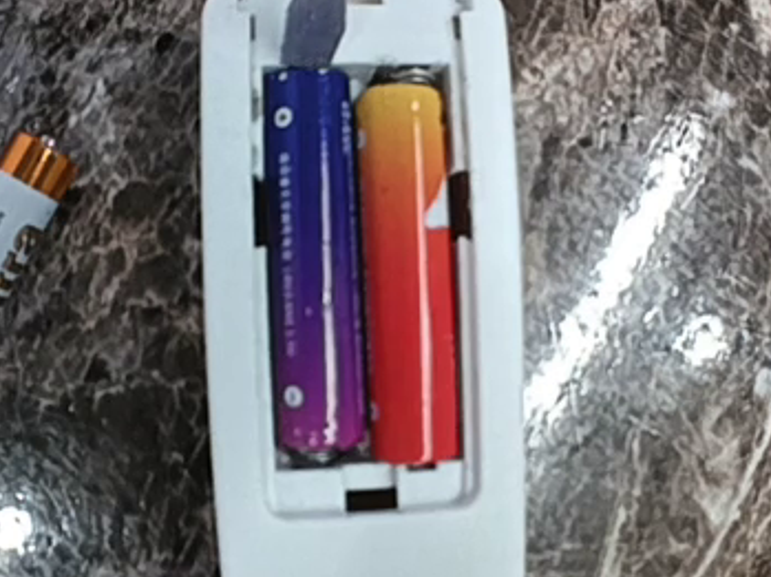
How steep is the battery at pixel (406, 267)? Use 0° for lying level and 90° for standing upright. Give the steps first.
Ends: upper (395, 70); lower (415, 463)
Axis, lower to upper (right, down, forward): x=-0.05, y=-1.00, z=0.01
Up: x=0.16, y=-0.03, z=-0.99
Result: 1°
